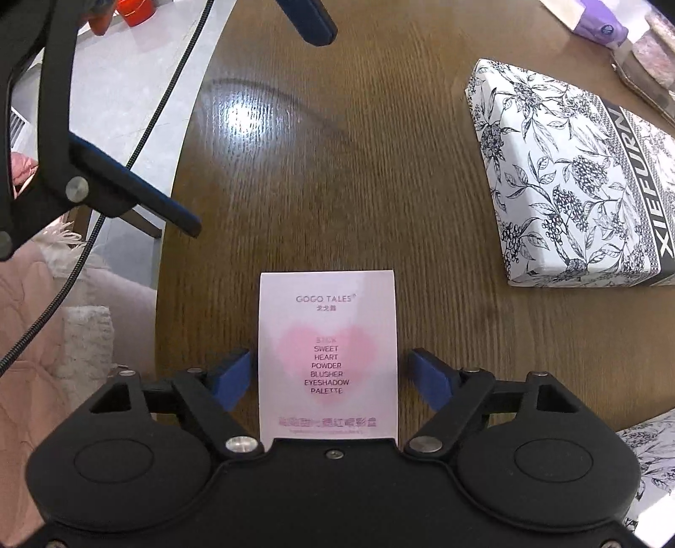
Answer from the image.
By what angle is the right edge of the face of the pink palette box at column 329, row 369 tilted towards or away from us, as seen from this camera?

towards by 1 deg

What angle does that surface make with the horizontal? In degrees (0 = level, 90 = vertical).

2 deg

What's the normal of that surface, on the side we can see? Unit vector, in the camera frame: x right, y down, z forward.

[0.00, -0.27, -0.96]

